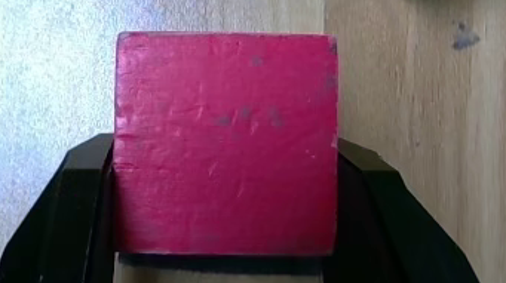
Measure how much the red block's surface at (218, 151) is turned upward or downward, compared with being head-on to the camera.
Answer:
0°
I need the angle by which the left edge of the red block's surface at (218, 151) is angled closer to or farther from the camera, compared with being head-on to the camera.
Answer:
2° closer to the camera
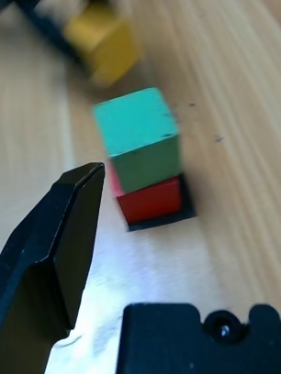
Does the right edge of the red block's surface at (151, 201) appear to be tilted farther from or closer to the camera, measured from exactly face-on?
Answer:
farther from the camera
